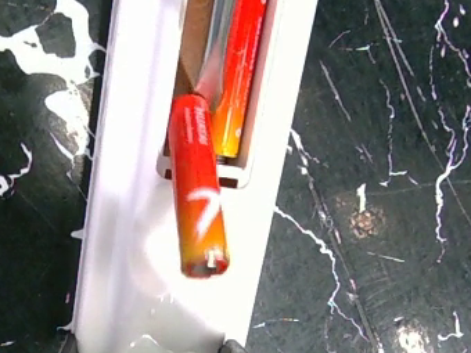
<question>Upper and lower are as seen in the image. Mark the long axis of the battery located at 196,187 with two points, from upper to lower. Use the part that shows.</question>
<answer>183,94 and 208,277</answer>
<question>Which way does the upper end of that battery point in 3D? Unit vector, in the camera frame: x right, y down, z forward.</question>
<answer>x=-0.15, y=-0.78, z=0.60</answer>
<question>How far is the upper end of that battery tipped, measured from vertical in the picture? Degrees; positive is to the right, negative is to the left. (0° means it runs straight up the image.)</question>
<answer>-8</answer>
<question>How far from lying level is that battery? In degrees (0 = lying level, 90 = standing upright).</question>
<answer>43°</answer>
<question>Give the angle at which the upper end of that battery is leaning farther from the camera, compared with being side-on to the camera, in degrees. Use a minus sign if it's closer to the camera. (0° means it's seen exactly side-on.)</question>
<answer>38</answer>
